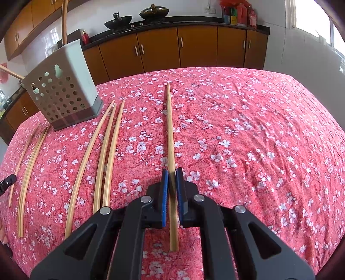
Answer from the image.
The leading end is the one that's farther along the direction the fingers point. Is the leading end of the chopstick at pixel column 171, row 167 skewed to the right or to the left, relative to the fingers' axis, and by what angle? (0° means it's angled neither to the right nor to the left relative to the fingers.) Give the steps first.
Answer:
Ends: upper column 168, row 82; lower column 175, row 251
Axis, lower to upper (right, down, forward): [-0.04, -0.76, 0.65]
Fingers: [0.00, -0.26, 0.97]
Result: 3° to the left.
